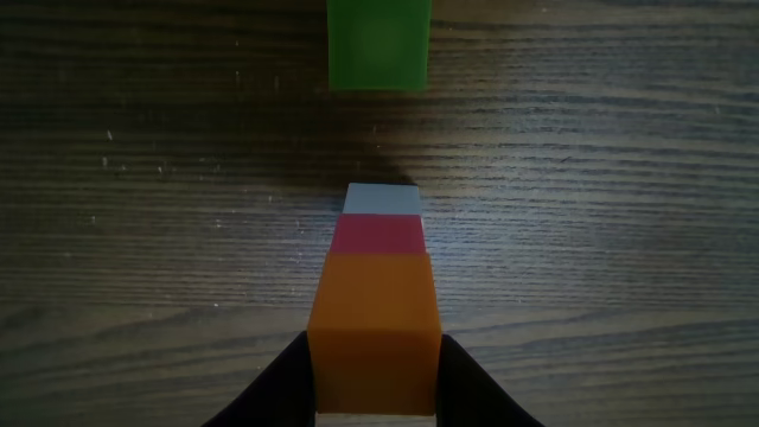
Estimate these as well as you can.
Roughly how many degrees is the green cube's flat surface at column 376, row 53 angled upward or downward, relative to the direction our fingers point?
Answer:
3 degrees up
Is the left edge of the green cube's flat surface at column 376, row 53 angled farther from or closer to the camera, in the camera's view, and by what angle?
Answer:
0 degrees
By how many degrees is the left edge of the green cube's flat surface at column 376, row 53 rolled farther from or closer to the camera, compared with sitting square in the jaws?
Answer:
3 degrees closer
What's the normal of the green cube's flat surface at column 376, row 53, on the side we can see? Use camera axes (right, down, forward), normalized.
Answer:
(0.01, 0.40, -0.92)
